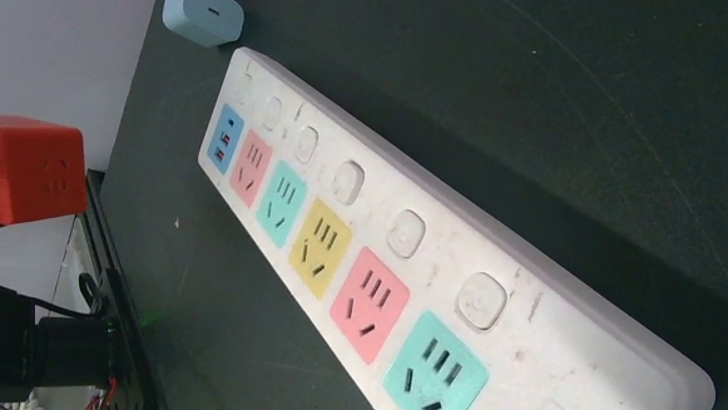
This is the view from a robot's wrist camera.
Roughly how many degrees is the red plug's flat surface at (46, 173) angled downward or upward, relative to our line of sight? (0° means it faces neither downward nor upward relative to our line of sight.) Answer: downward by 6 degrees
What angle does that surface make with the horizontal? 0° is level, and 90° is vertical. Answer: 65 degrees
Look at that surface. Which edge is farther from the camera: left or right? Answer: the right edge
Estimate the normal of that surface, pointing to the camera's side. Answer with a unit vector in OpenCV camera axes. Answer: [0.88, 0.16, -0.44]
